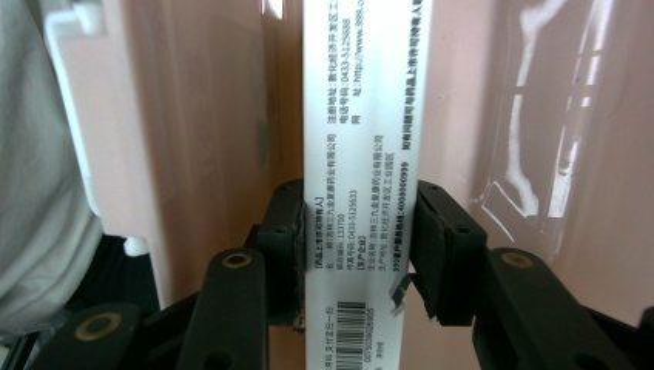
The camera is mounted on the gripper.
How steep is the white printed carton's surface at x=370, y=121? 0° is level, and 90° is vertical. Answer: 9°
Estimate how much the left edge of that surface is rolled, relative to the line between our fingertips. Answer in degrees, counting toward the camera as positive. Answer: 0
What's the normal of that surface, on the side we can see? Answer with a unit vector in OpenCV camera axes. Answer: [0.01, 0.26, -0.97]
